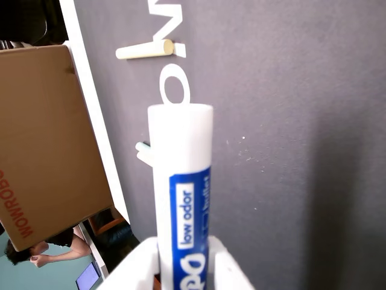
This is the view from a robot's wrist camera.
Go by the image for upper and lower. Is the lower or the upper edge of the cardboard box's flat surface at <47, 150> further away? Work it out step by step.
Normal (right, down, forward): (0.65, 0.24, -0.72)
Result: the lower edge
